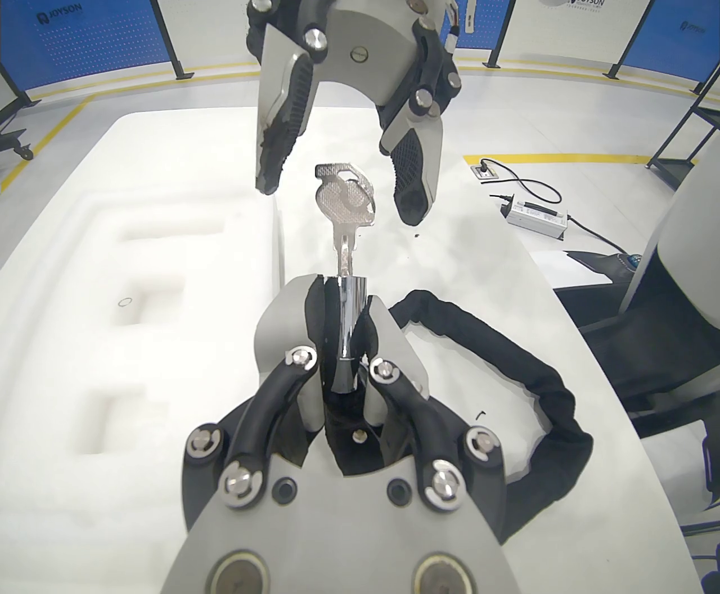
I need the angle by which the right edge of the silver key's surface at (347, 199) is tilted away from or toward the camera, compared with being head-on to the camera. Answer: Away from the camera by 1 degree
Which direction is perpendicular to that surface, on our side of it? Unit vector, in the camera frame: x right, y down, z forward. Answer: (0.06, 0.19, -0.98)
